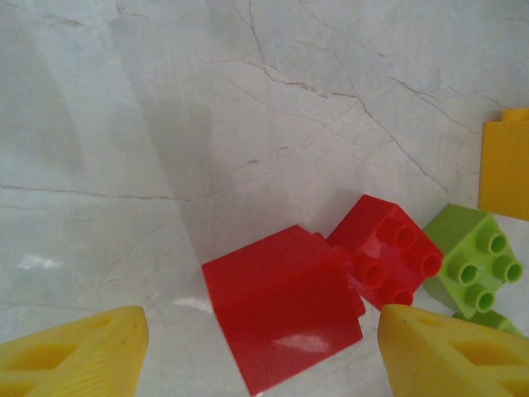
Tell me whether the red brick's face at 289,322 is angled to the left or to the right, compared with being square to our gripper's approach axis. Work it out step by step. Normal (right, down, forward): [0.25, 0.14, -0.96]
Fingers: [-0.02, -0.44, 0.90]
Result: right
